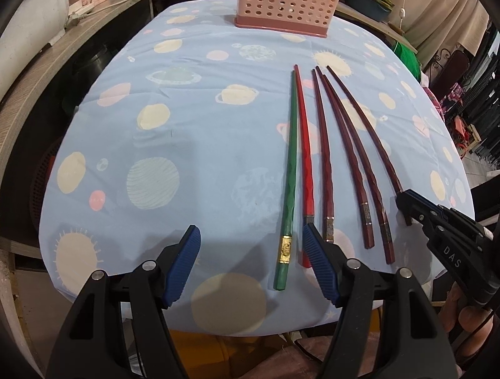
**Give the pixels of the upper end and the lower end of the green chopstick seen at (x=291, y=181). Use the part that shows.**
(x=293, y=71) and (x=278, y=290)

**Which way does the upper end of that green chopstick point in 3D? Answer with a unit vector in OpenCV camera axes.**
x=0.15, y=-0.92, z=0.36

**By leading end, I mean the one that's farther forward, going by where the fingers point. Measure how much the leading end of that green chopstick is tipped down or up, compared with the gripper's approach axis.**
49 degrees up

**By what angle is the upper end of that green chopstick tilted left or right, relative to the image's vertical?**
4 degrees right

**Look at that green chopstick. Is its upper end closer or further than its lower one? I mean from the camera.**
further

